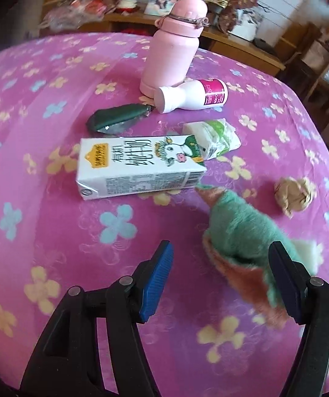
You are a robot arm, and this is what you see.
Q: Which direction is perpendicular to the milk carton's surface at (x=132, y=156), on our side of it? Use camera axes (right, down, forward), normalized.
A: x=0.18, y=-0.40, z=-0.90
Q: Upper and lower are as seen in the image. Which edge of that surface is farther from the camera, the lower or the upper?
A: upper
